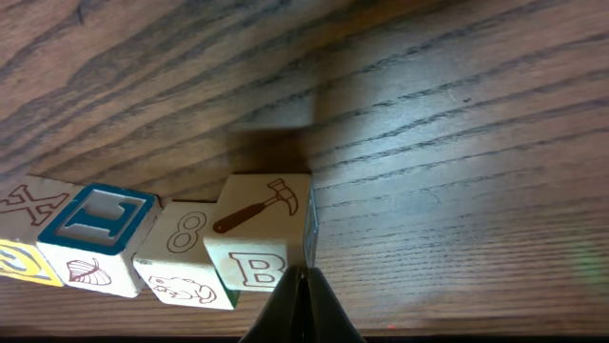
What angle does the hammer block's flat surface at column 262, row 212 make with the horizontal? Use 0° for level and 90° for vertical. 88 degrees
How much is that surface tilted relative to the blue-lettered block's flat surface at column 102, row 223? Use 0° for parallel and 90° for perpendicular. 13 degrees
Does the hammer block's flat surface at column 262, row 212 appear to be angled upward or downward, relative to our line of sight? up
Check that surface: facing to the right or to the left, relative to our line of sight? left
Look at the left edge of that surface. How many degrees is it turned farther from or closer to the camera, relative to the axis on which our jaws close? 5 degrees farther
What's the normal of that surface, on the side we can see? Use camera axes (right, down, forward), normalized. (-0.07, -0.75, -0.66)
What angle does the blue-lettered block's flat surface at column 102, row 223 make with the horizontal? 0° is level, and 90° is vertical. 89 degrees
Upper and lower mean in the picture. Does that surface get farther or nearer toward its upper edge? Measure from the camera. farther
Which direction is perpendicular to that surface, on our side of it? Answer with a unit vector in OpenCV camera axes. (0.15, -0.75, -0.64)
